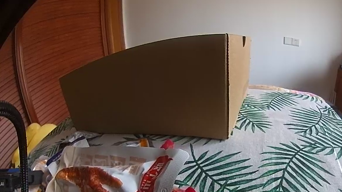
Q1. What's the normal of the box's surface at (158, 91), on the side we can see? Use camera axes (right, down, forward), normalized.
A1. (-0.44, 0.37, -0.82)

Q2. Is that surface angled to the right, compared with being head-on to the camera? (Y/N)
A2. N

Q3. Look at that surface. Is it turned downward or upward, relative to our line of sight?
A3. Down.

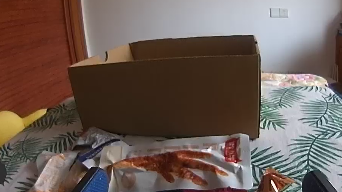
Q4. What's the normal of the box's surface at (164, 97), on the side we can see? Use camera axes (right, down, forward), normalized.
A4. (-0.29, 0.41, -0.87)

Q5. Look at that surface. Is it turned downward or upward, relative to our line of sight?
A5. Down.

